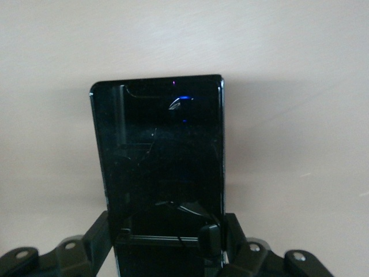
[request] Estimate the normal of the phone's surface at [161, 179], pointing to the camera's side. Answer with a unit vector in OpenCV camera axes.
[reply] [-0.06, 0.24, -0.97]
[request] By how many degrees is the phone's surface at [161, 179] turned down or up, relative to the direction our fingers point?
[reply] 8 deg down
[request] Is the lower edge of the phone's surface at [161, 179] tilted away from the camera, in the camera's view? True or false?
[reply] true
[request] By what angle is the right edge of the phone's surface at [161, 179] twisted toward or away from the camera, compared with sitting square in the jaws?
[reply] 4 deg toward the camera
